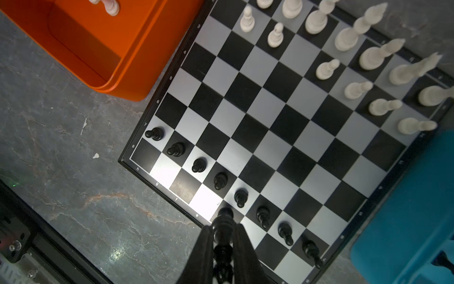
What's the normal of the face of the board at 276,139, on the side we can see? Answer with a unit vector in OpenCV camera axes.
(-0.10, 0.07, -0.99)
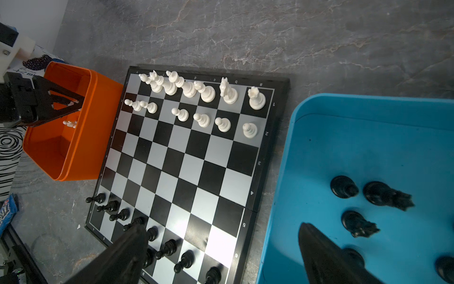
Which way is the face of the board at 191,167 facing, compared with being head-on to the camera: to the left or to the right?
Left
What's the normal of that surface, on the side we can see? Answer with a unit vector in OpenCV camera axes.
(-0.37, -0.13, -0.92)
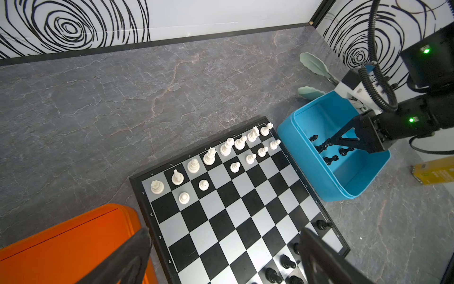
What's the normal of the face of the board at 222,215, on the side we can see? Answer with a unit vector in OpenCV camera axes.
(0.26, -0.40, -0.88)
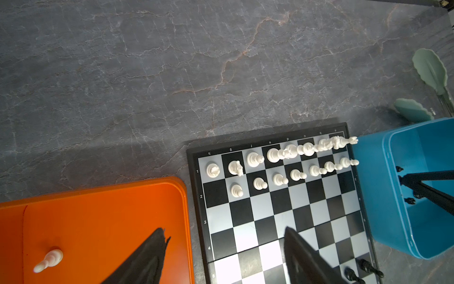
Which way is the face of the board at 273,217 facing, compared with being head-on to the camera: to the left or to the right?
Right
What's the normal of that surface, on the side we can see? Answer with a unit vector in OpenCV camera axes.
(0.22, -0.12, -0.97)
